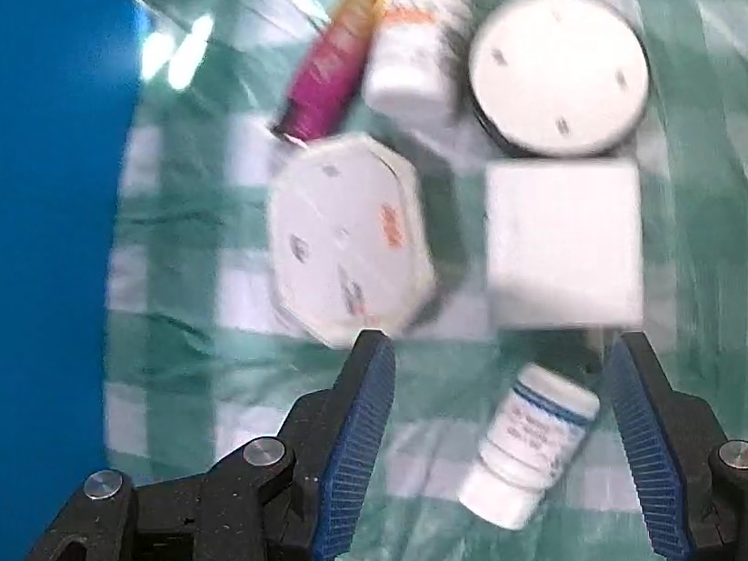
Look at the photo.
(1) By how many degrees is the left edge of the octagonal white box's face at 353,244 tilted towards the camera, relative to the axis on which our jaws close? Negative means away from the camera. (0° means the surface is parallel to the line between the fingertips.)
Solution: -1
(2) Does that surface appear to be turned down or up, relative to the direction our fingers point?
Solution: Up
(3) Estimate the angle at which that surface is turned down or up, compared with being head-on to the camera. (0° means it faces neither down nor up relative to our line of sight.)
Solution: 7° up
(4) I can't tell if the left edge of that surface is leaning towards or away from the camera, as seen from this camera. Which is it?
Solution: Away
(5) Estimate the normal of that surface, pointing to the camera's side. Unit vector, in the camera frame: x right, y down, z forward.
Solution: [-0.23, -0.06, -0.97]
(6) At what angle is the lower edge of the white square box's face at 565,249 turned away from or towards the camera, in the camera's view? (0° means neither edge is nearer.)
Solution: 4° towards
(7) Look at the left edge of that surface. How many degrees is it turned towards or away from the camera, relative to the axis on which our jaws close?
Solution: 2° away
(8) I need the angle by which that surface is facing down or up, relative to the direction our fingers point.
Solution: 24° up
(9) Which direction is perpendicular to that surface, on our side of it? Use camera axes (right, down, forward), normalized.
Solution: [-0.25, -0.02, -0.97]
